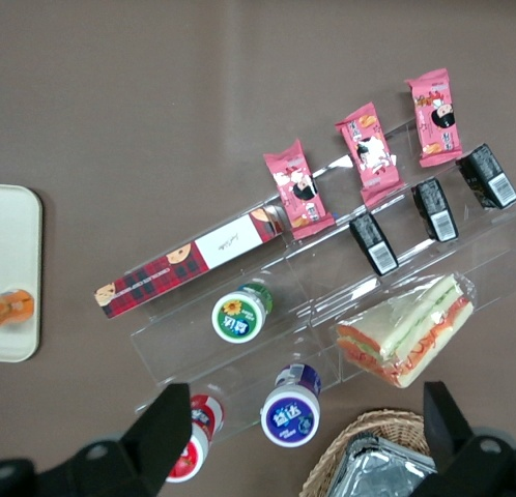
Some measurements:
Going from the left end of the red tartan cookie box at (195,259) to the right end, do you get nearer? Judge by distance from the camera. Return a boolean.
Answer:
true
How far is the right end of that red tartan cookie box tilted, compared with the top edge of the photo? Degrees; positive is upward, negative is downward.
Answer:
27
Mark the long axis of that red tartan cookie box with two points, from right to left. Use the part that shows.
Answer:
(279,217) and (100,306)
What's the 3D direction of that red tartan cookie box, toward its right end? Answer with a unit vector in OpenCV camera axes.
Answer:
x=0.87, y=-0.44, z=-0.21
